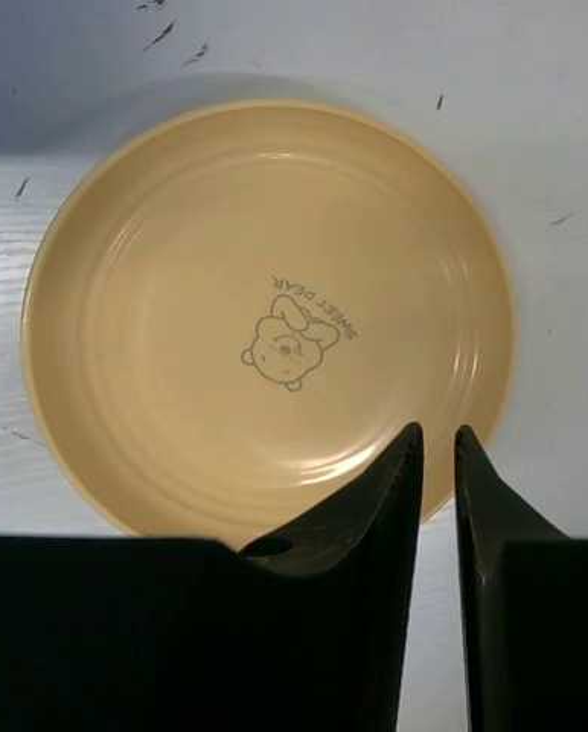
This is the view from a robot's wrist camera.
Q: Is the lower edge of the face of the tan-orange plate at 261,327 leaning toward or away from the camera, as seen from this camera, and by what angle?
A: 6° away
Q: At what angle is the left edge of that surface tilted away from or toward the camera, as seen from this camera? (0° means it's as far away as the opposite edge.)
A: 5° toward
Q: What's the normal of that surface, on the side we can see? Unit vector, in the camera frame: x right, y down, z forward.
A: (0.13, 0.16, -0.98)
